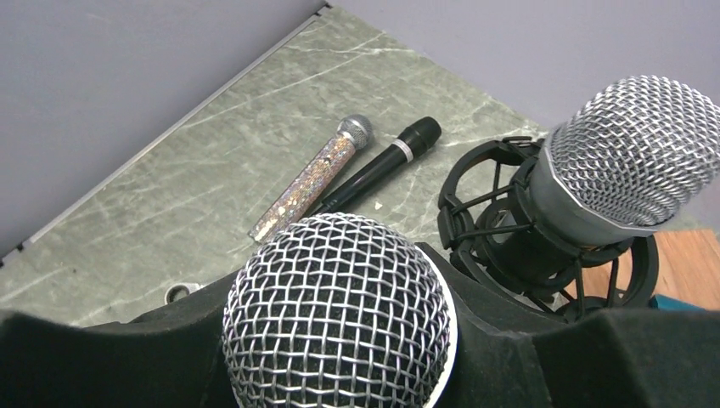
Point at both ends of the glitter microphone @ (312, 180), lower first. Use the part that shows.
(257, 242) and (367, 118)

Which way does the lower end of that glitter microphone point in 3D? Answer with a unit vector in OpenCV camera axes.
[-0.61, 0.74, -0.29]

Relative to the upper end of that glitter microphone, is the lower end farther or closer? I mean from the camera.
Closer

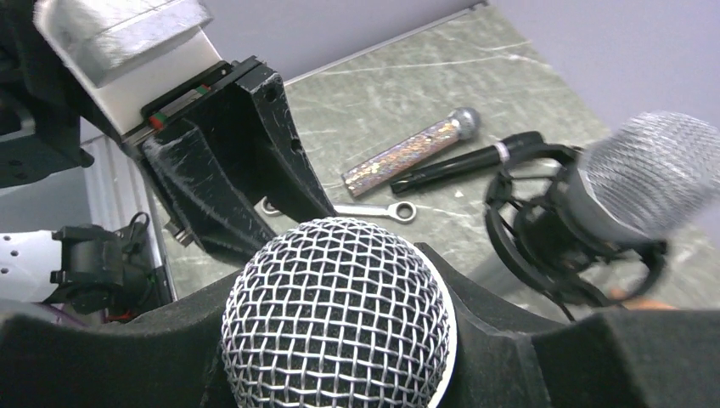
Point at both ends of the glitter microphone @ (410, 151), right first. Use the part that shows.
(479, 114) and (345, 187)

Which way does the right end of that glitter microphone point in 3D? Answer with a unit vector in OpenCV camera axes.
[0.87, -0.48, 0.09]

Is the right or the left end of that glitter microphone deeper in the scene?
Right

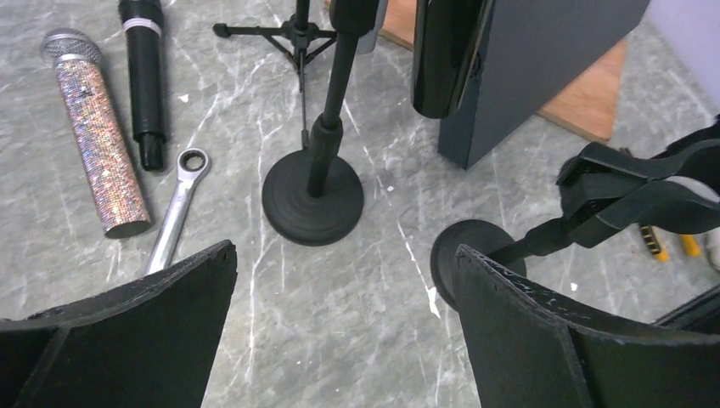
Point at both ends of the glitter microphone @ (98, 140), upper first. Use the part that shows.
(62, 28) and (129, 236)

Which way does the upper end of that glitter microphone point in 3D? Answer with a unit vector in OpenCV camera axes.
[-0.43, -0.88, 0.21]

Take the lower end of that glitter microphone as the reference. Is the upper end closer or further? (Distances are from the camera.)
Further

